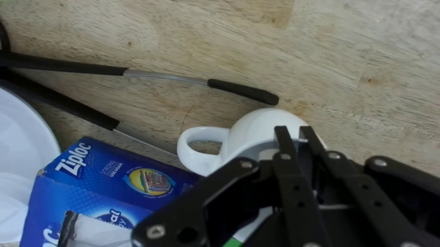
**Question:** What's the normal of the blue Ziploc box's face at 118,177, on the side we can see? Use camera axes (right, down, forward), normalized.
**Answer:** [0.38, -0.85, -0.37]

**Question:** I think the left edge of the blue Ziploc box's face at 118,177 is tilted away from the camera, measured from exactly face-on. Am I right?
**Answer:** no

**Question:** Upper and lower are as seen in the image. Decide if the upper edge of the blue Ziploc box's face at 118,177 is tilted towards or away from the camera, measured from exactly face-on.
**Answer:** away

